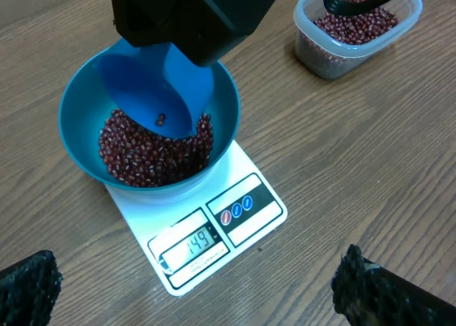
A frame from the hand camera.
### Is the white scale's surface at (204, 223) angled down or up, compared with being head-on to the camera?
Up

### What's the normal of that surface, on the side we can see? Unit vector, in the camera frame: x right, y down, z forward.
x=0.14, y=-0.33, z=-0.93

